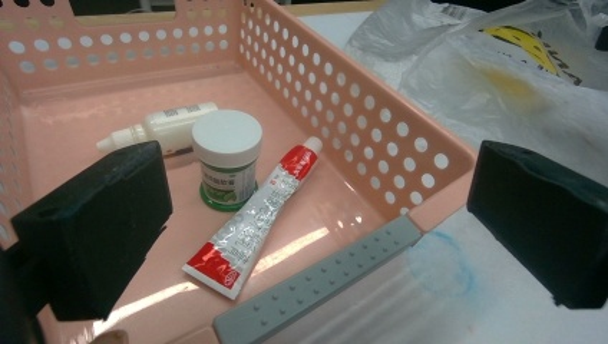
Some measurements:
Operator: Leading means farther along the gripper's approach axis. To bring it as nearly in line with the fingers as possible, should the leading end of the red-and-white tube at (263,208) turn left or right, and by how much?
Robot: turn it left by 30°
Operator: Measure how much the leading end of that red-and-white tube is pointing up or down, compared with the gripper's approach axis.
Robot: up by 29°
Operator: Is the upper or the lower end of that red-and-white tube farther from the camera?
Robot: upper
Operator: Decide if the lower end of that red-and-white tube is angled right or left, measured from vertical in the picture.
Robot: left
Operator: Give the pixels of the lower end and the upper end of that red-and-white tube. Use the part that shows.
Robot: (207,286) and (315,137)
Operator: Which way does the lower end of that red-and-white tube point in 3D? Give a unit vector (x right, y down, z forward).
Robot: (-0.45, 0.65, -0.61)
